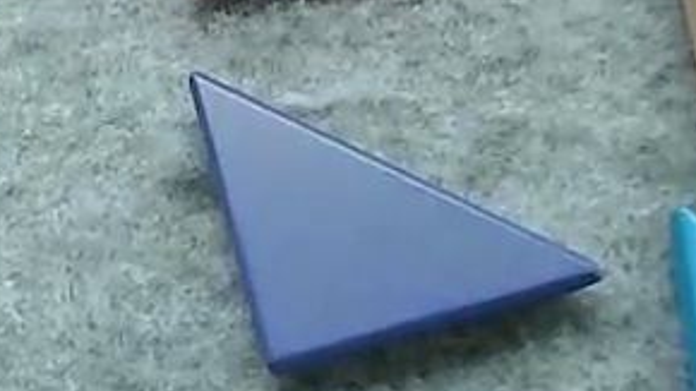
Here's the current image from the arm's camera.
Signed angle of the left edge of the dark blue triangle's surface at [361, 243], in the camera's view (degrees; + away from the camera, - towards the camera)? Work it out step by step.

Normal (right, down, forward): x=-0.06, y=-0.33, z=-0.94
Result: 3

